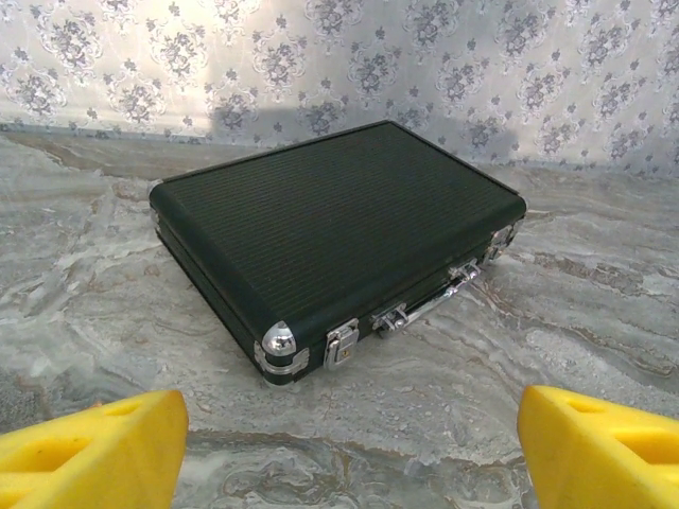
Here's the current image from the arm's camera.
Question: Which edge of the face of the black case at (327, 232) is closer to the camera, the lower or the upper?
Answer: Lower.

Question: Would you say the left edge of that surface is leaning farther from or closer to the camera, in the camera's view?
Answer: Closer.

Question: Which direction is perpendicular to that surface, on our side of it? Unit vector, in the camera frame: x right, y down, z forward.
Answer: (0.12, -0.73, -0.67)

